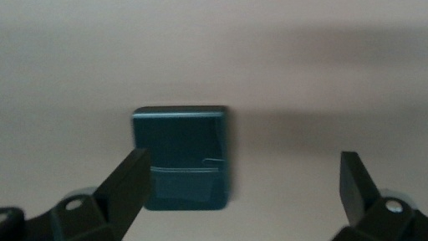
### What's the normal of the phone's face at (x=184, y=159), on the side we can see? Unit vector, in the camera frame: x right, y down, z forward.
[-0.18, 0.39, -0.91]

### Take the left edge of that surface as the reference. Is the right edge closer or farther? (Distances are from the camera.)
Closer

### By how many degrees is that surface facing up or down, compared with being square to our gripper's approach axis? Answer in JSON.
{"direction": "down", "degrees": 3}

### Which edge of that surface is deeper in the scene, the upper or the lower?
Lower

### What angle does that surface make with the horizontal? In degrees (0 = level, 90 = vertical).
1°

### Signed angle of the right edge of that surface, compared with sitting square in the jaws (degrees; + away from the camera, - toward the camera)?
-2

